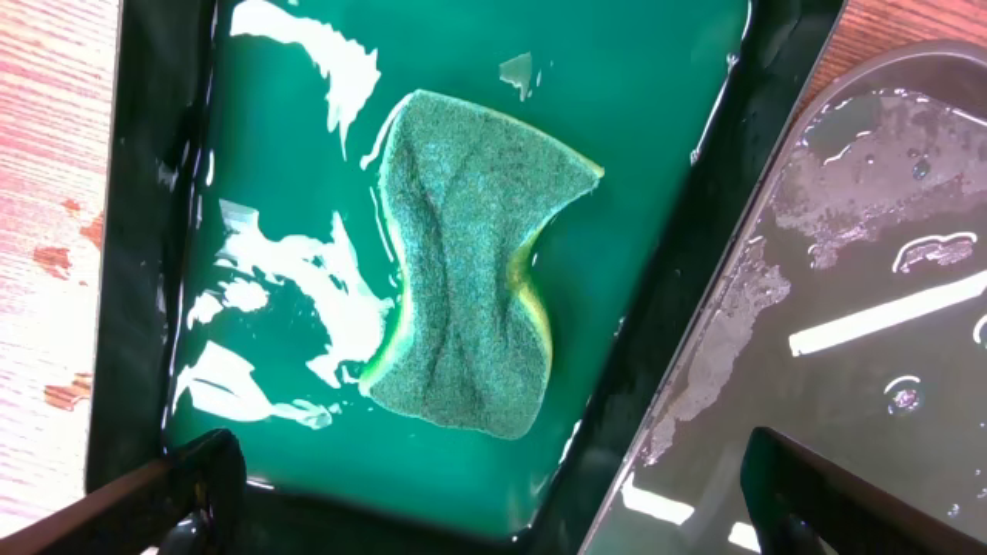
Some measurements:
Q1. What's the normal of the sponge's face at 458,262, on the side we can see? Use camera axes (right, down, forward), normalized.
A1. x=-0.02, y=0.30, z=-0.95

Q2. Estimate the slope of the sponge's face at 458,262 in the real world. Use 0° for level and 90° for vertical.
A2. 2 degrees.

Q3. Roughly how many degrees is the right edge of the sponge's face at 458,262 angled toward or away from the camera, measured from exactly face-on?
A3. Toward by 5 degrees.

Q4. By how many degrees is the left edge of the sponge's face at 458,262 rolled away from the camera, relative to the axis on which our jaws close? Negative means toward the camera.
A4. 1

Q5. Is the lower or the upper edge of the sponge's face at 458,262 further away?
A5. Lower.

